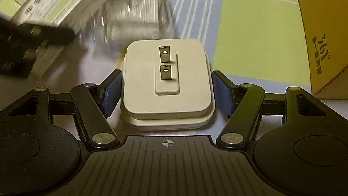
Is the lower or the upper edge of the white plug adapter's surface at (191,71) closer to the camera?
Lower.

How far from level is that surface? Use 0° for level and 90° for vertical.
5 degrees.

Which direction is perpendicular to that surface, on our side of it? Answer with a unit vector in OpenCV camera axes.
[0.01, -0.37, -0.93]

